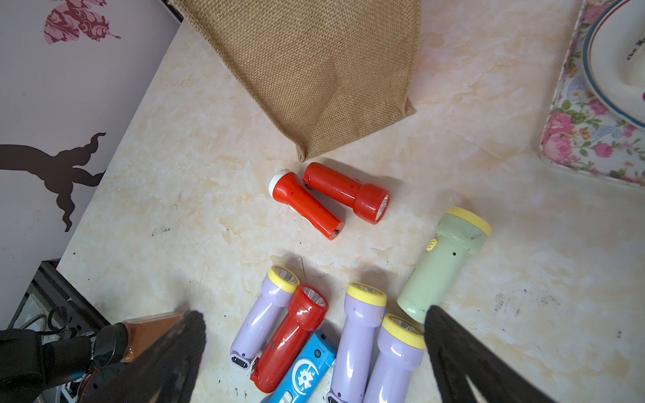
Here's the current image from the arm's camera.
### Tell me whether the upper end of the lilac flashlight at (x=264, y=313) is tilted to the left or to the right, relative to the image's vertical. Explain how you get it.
Ends: upper (x=288, y=270); lower (x=234, y=366)
Result: to the right

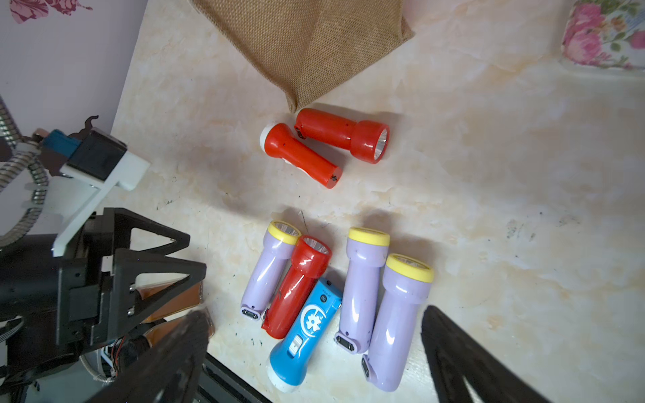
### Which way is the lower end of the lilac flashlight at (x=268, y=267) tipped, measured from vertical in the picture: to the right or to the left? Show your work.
Ends: lower (x=248, y=318); upper (x=286, y=222)
Result: to the left

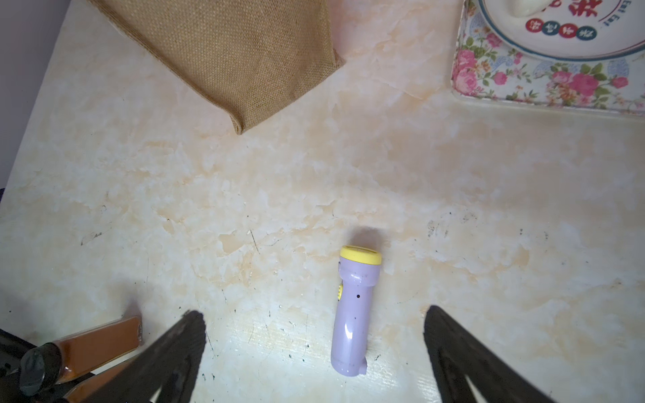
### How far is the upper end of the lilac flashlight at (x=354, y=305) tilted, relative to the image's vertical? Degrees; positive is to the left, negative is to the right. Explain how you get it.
Ends: upper (x=360, y=247); lower (x=346, y=376)
Result: -6

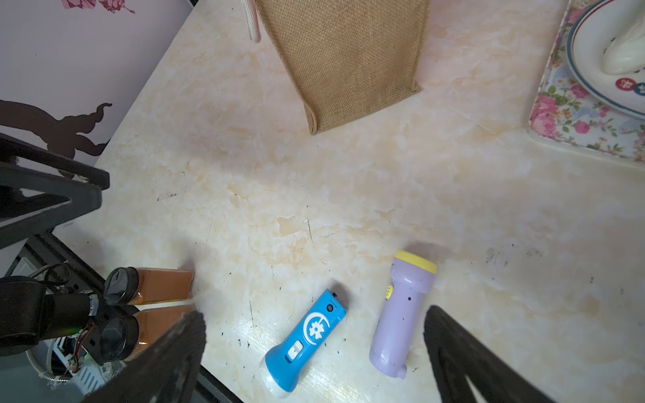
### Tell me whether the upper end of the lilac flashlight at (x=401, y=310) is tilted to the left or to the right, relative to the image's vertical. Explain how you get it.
Ends: upper (x=416, y=255); lower (x=383, y=373)
Result: to the right

